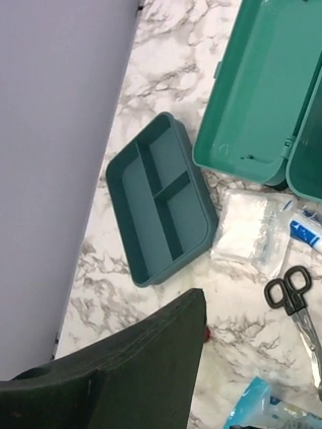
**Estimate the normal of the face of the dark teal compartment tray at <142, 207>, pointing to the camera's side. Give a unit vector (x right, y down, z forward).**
(-0.75, -0.17, -0.64)

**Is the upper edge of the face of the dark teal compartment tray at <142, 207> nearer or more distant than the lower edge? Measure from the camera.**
more distant

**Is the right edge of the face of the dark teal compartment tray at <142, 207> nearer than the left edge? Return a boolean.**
true

